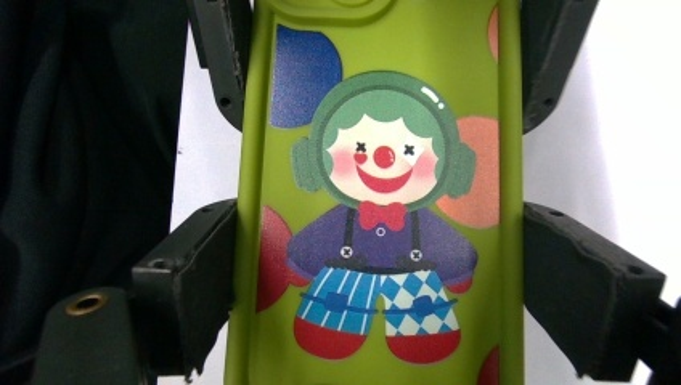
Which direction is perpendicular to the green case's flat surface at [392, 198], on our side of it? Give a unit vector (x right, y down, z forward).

x=0.00, y=-0.15, z=-0.99

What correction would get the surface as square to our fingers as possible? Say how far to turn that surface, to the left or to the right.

Turn it right by 1 degree

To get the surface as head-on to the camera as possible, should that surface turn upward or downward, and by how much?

Turn it down by 8 degrees

